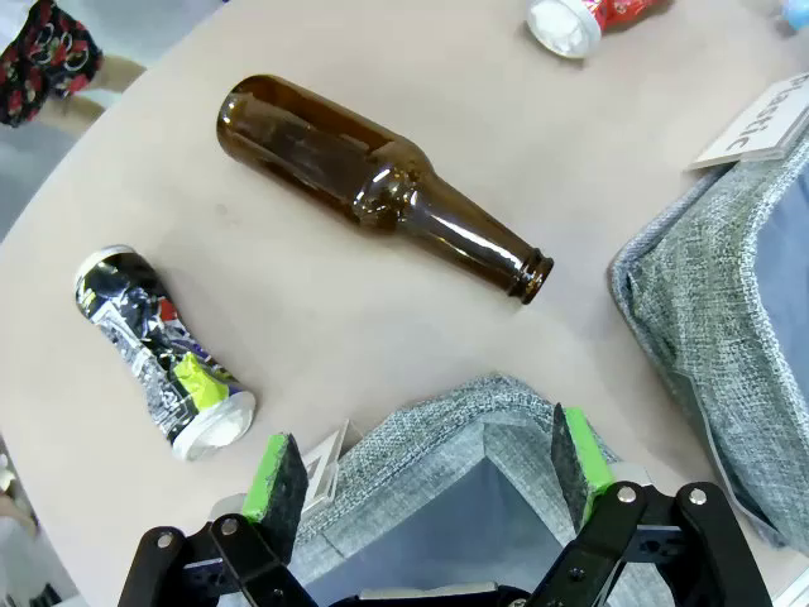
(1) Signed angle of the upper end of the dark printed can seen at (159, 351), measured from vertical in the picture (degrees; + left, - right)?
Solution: 33
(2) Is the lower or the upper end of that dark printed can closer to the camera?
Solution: Lower
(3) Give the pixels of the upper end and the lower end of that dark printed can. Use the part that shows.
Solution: (99, 250) and (227, 446)
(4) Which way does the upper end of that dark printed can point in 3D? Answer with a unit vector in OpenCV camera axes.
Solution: (-0.68, -0.71, 0.19)
